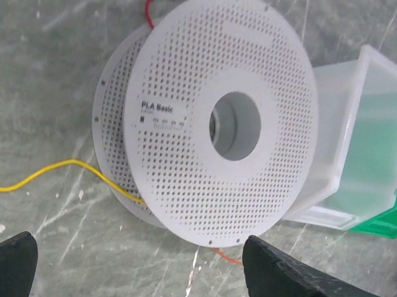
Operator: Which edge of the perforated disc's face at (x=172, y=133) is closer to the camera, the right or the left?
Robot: left
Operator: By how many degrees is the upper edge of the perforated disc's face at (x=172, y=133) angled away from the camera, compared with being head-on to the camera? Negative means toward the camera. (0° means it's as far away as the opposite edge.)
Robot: 0
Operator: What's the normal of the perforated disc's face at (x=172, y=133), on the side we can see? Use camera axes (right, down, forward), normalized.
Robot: x=0.59, y=0.05, z=-0.81
